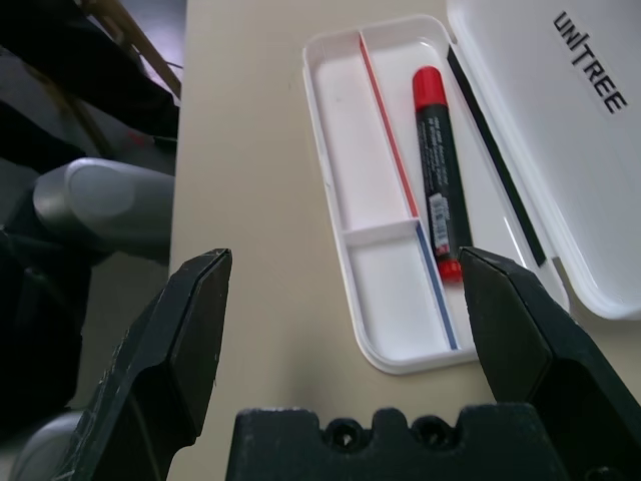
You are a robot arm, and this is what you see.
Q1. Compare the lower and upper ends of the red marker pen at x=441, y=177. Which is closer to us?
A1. the lower end

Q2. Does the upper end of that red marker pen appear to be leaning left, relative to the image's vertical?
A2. yes

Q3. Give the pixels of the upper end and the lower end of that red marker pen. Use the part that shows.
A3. x=425, y=67 and x=456, y=282

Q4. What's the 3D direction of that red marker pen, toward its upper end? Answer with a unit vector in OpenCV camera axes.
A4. [0.01, -0.91, 0.42]

